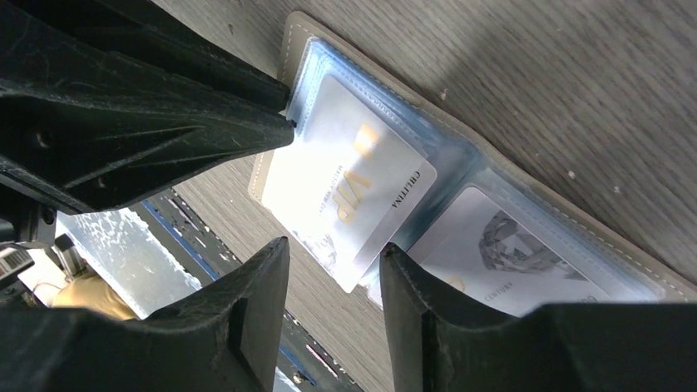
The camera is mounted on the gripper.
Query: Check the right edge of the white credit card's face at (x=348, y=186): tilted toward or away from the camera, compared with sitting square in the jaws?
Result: Toward
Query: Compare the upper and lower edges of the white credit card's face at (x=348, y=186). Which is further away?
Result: Lower
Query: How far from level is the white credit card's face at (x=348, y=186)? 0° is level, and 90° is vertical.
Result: 9°
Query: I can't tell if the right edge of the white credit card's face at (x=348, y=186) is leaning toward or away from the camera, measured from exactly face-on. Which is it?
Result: Toward
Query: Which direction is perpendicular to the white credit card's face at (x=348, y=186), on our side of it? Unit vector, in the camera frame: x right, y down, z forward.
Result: [-0.61, 0.39, -0.69]
